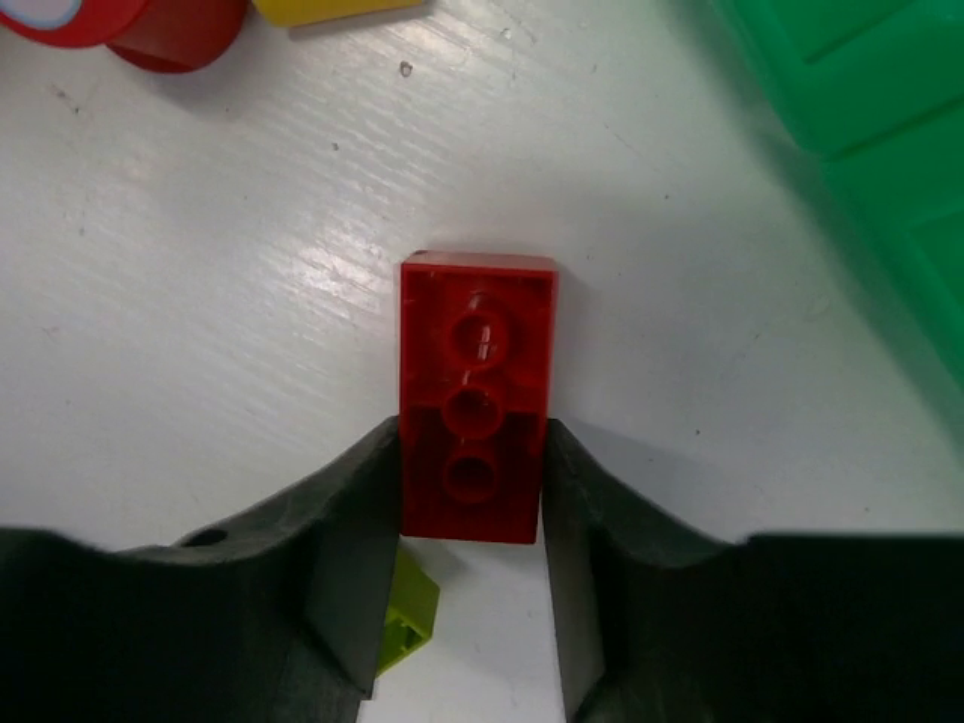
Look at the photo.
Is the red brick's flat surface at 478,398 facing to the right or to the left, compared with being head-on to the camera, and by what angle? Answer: 5 degrees to the left
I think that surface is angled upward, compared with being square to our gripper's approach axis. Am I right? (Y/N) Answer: Y
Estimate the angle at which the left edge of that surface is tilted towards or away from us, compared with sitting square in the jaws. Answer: 2 degrees away from us
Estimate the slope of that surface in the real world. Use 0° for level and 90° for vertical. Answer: 3 degrees
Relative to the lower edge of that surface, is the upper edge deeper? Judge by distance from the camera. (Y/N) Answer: N
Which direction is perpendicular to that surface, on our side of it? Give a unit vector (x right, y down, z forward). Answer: (-0.07, 0.28, -0.96)
